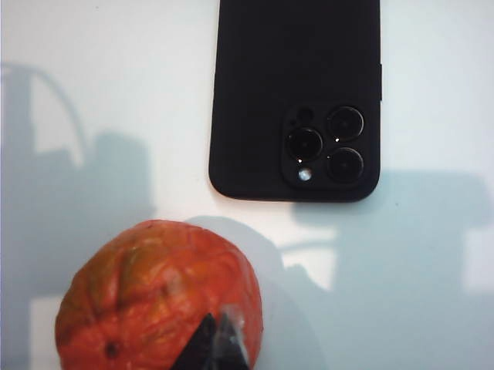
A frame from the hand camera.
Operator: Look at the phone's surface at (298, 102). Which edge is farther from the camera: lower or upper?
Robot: Upper.
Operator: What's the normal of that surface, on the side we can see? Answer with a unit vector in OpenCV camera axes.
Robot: (-0.26, -0.16, -0.95)
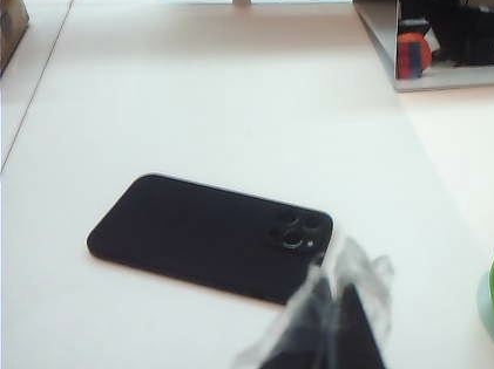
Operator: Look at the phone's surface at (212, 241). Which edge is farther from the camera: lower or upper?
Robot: Upper.
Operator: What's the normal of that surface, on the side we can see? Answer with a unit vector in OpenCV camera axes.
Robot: (-0.06, -0.68, -0.73)
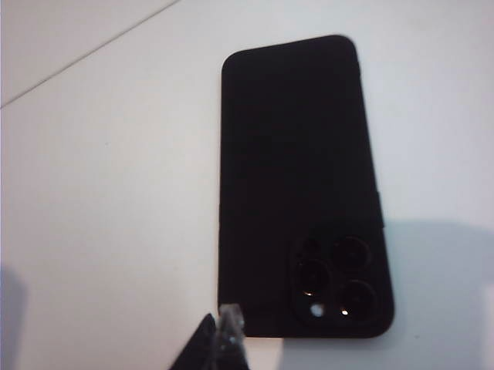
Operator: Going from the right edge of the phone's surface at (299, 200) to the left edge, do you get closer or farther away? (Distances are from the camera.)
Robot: Farther away.
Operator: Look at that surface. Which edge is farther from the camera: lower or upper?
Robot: Upper.
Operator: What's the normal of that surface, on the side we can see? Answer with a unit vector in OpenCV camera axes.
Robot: (-0.29, -0.35, -0.89)
